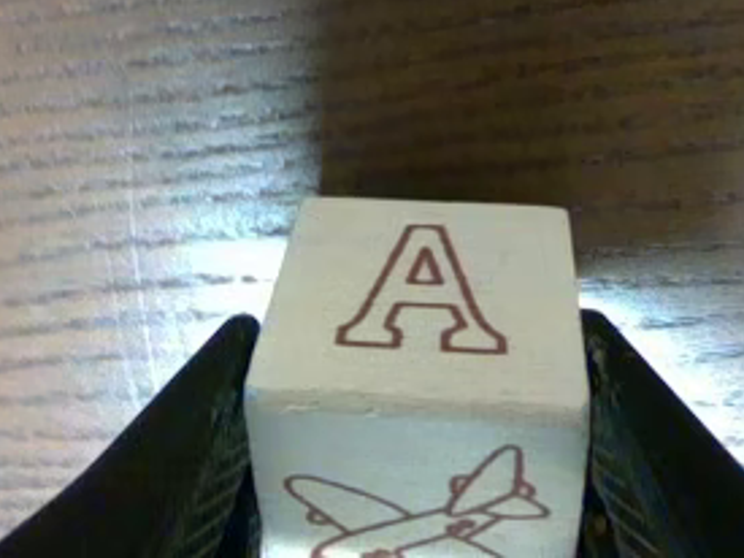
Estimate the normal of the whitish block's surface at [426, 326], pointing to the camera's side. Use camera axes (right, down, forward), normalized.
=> (0.01, -0.71, -0.70)
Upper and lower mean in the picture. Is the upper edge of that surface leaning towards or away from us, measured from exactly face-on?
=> away
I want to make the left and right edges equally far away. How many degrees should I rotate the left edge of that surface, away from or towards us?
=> turn it away from us by 3 degrees
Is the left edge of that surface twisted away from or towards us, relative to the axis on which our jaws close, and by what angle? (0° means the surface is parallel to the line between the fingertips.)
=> towards by 1 degree
